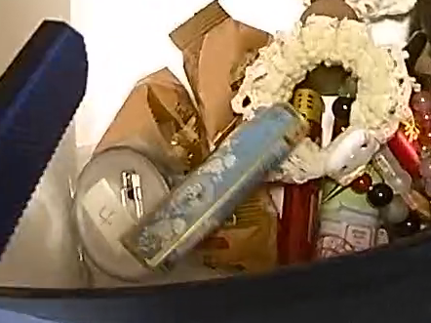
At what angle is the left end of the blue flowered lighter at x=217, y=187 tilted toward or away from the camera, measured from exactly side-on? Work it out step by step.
Ends: left x=135, y=260; right x=296, y=109
Axis, right to left (right, down, forward): [-0.71, 0.70, -0.09]
Result: 4 degrees toward.

